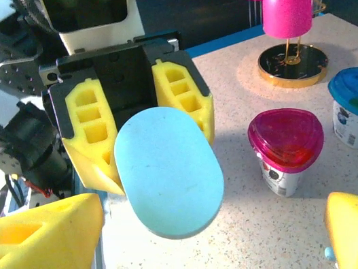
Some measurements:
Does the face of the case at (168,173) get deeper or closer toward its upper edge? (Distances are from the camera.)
Deeper.
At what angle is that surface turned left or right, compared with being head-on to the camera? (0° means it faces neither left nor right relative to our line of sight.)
Left by 3°.
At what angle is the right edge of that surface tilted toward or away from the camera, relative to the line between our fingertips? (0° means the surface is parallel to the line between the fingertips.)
Away from the camera by 6°.
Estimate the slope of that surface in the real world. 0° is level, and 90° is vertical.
22°.
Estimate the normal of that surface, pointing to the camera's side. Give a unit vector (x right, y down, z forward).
[-0.01, -0.42, -0.91]
